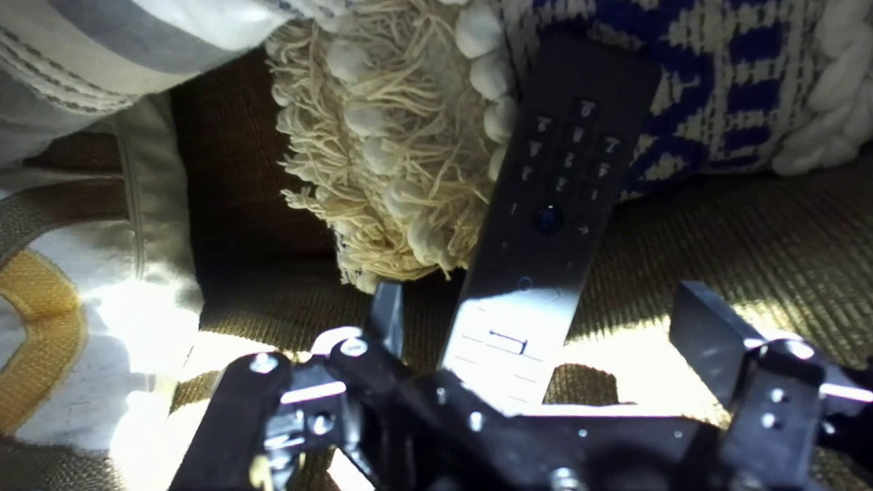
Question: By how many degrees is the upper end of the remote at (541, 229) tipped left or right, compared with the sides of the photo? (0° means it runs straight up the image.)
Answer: 19° right

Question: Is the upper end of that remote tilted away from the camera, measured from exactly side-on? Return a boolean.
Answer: false

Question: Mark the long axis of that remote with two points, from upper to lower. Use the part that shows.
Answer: (608, 41) and (480, 403)

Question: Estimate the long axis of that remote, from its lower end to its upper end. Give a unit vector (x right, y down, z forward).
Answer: (0.29, -0.93, -0.22)

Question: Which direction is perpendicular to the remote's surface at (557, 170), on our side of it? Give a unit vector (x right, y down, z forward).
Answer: (-0.15, 0.15, -0.98)

